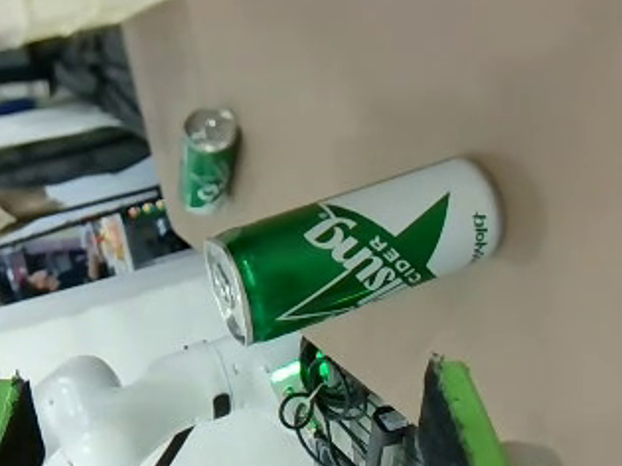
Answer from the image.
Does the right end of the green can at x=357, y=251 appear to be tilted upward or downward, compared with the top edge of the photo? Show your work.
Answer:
Ends: right x=497, y=193; left x=217, y=305
Result: Up
